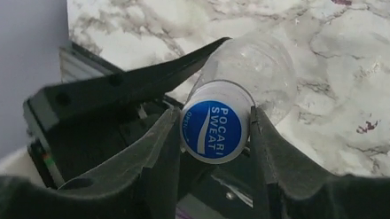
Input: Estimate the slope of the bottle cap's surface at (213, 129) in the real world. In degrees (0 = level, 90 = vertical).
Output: 42 degrees
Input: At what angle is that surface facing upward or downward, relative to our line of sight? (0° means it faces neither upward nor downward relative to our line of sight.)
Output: 13 degrees downward
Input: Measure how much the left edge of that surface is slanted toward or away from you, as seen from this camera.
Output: 2 degrees away from me
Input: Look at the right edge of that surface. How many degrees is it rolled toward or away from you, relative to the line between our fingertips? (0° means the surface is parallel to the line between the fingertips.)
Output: 2 degrees away from me
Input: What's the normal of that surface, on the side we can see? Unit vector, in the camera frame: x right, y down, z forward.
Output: x=-0.09, y=0.16, z=-0.98
